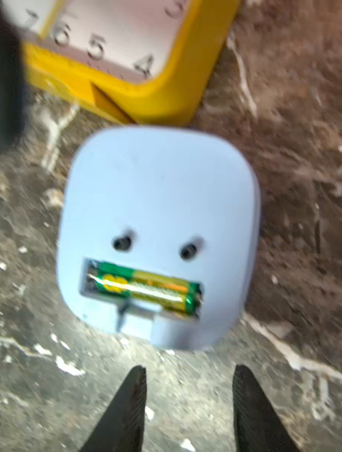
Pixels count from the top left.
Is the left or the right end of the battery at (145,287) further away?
left
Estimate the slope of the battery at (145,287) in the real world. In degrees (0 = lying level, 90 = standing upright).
0 degrees
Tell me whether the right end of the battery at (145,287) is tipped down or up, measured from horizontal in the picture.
down
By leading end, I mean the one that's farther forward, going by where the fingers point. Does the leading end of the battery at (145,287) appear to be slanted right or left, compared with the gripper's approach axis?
left
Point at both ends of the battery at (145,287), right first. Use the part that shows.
(202,301) and (86,272)
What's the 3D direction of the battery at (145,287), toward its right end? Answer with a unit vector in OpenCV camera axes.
x=0.94, y=0.16, z=-0.28
